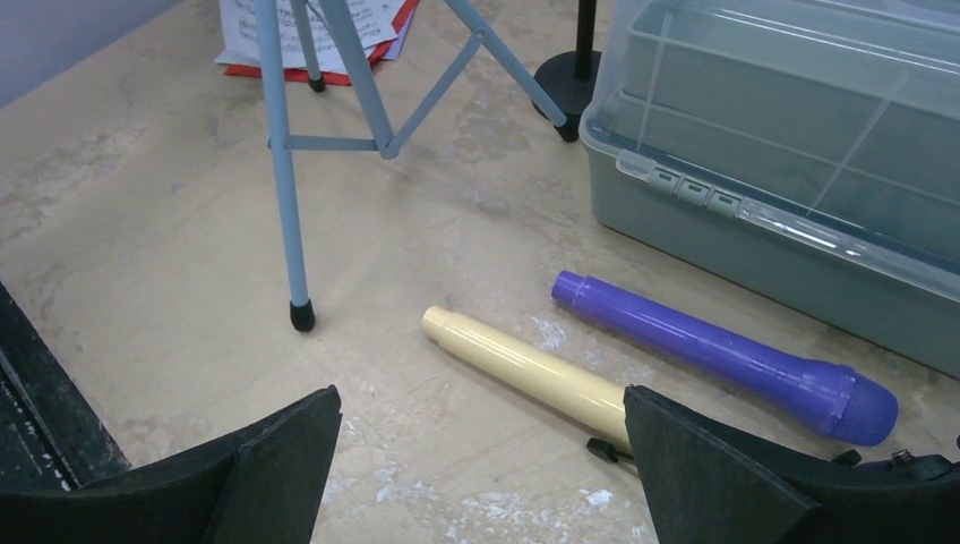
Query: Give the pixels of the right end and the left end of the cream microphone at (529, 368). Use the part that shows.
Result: (641, 426) and (424, 314)
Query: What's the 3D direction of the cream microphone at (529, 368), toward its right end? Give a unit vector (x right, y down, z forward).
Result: [0.83, 0.38, -0.41]
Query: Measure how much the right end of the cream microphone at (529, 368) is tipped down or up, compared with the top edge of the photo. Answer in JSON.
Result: {"direction": "down", "degrees": 27}
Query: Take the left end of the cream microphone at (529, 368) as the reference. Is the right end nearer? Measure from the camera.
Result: yes
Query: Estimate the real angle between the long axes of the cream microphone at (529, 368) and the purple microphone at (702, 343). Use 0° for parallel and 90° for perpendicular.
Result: 1°
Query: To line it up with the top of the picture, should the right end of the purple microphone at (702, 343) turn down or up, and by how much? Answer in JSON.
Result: {"turn": "up", "degrees": 23}
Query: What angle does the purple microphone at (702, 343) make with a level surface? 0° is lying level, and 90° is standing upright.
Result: 4°
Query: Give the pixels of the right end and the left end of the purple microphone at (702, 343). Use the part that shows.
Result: (894, 425) and (555, 281)
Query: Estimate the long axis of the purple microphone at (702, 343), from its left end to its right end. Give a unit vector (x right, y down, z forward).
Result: [0.82, 0.37, -0.43]
